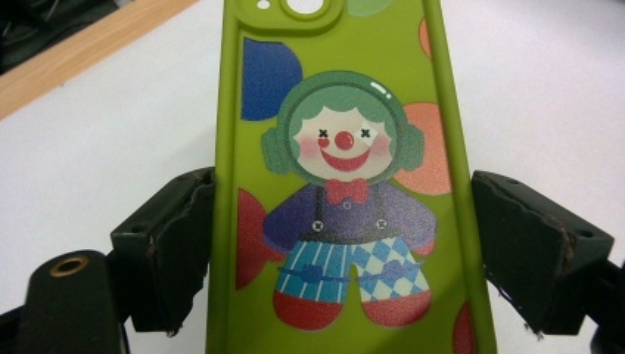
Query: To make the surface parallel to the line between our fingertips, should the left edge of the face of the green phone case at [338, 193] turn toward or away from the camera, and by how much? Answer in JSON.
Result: {"turn": "away", "degrees": 1}
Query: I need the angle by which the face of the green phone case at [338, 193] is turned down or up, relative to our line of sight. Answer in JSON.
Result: {"direction": "up", "degrees": 10}
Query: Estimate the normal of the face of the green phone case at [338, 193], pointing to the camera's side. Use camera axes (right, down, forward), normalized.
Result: (0.02, -0.23, -0.97)
